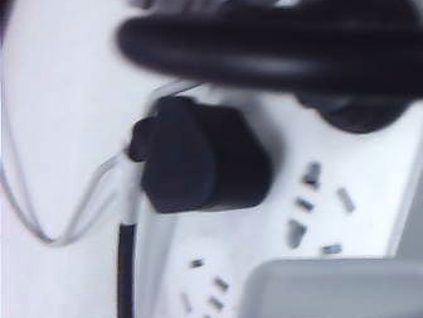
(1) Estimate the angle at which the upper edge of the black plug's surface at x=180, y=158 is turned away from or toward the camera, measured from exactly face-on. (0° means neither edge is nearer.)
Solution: 7° away
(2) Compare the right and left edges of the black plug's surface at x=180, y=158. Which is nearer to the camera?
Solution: Right
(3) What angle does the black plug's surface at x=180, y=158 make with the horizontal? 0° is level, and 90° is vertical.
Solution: 4°
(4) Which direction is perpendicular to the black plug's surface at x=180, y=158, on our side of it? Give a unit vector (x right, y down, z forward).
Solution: [-0.80, -0.07, -0.59]
